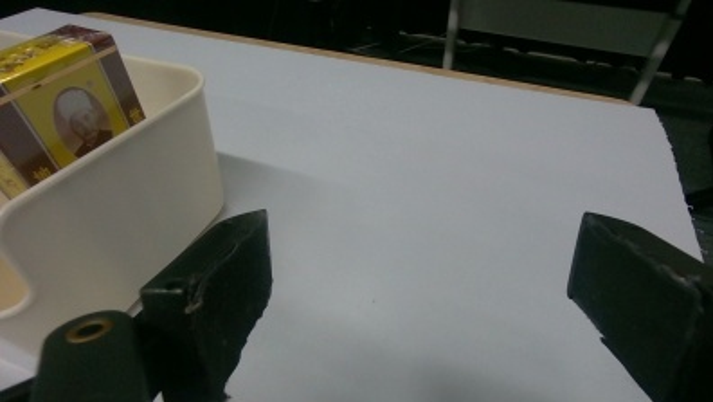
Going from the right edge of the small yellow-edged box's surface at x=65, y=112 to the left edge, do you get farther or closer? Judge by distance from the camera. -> Closer
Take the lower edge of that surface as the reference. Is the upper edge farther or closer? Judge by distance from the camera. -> Closer
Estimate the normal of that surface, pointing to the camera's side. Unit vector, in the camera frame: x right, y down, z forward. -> [0.93, 0.27, -0.26]
